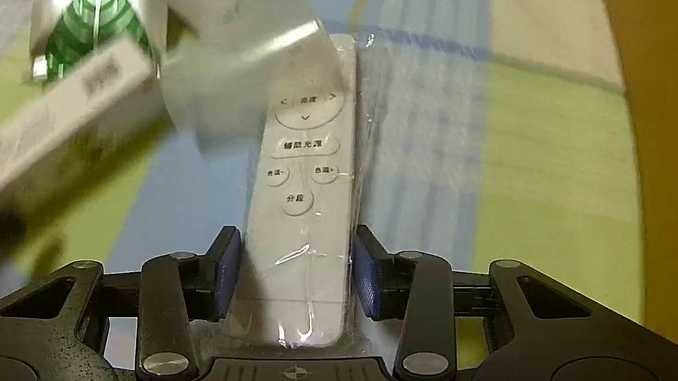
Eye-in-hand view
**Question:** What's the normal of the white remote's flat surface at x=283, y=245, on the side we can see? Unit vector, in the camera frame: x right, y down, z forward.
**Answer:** [0.01, -0.55, -0.83]

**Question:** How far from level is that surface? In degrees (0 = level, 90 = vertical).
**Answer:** 11°.

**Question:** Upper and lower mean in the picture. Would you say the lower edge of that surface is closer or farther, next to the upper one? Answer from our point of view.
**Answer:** Closer.

